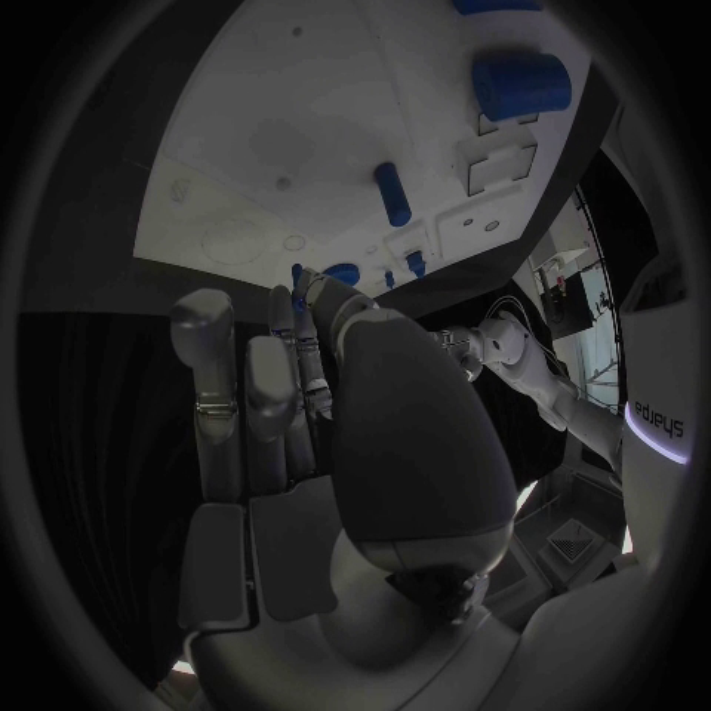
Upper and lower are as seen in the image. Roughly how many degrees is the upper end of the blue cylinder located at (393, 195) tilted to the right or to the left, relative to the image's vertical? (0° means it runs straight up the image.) Left by 19°.
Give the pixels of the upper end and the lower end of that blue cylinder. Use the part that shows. (382, 164) and (403, 225)
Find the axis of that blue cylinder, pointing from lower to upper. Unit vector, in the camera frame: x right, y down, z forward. x=-0.26, y=-0.97, z=0.01
